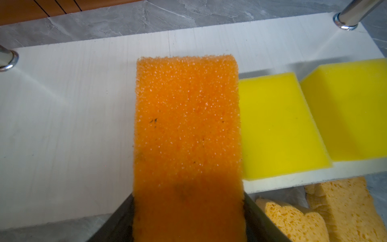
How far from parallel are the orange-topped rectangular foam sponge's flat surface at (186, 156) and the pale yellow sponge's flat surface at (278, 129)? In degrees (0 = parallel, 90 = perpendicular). 9 degrees.
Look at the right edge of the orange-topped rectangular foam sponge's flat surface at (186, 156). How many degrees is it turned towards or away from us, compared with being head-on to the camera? 3 degrees towards.
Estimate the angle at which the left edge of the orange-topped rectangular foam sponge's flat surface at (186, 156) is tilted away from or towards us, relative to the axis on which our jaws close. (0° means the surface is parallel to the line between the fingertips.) 2 degrees away.
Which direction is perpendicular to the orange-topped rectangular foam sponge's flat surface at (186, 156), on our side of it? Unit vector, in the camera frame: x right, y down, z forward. (0.00, -0.13, -0.99)
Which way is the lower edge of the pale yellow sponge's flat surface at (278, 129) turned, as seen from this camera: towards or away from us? Towards.
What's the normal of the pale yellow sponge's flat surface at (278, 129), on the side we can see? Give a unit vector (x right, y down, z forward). (0.02, -0.29, -0.96)
